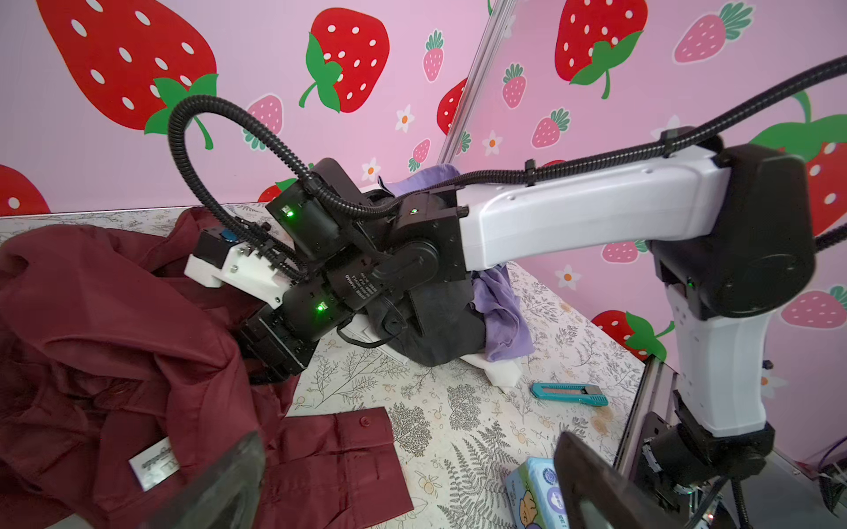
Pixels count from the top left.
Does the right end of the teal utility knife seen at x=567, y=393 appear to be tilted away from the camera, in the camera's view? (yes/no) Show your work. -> Ends: right x=607, y=396; left x=531, y=389
Axis, left to right (right, down, forward): (0.94, 0.17, 0.29)
Result: Yes.
